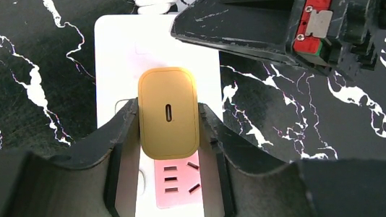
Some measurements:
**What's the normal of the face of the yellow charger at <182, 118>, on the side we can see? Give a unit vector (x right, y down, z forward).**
[0.09, 0.01, -1.00]

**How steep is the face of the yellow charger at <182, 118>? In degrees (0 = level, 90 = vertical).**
7°.

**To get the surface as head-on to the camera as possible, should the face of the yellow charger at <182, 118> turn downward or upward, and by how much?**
Turn it 3° up.

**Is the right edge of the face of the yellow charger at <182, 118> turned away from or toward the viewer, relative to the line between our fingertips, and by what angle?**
1° away.

